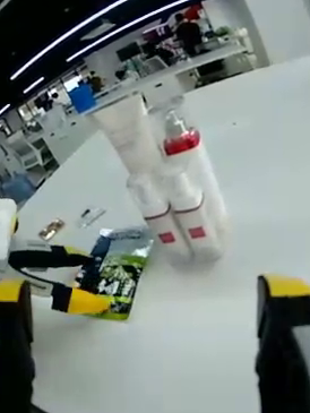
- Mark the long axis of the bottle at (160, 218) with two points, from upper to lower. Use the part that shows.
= (135, 173) and (184, 263)
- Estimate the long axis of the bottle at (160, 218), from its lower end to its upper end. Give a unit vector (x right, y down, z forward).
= x=-0.42, y=-0.78, z=-0.46
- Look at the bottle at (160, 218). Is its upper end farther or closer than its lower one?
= closer
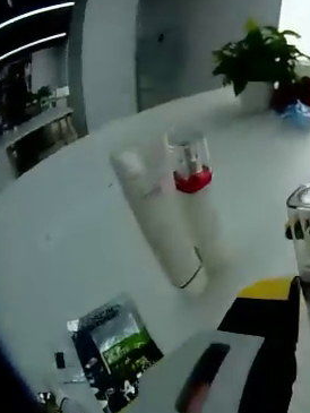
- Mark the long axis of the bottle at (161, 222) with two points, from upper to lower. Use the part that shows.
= (133, 146) and (201, 292)
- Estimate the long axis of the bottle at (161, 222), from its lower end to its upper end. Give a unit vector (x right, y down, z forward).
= x=-0.36, y=-0.79, z=-0.50
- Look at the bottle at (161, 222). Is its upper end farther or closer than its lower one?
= closer
